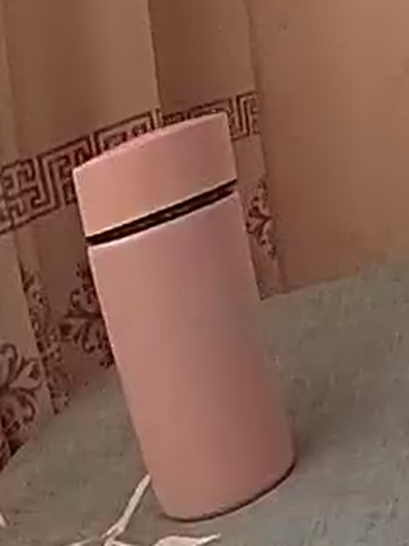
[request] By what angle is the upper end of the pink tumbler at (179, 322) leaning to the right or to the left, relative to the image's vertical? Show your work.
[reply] Ends: upper (140, 136); lower (232, 508)
Result: 14 degrees to the left
